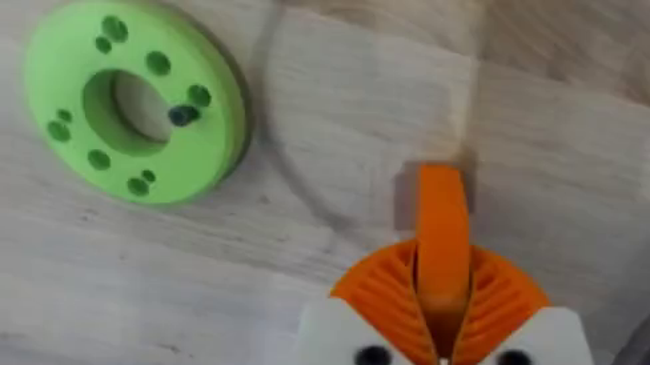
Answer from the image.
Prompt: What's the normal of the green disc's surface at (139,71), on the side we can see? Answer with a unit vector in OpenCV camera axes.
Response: [-0.24, 0.38, -0.89]

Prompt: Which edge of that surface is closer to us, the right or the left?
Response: right

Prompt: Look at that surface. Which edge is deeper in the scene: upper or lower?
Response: lower

